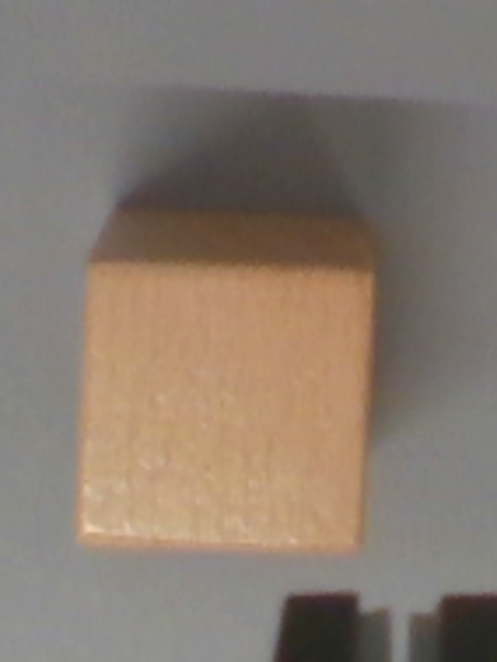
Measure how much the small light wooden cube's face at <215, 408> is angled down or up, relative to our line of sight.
down by 16 degrees

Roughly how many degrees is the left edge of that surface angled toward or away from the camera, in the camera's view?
away from the camera by 4 degrees

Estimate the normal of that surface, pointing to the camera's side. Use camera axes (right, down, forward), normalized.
(-0.05, 0.24, -0.97)

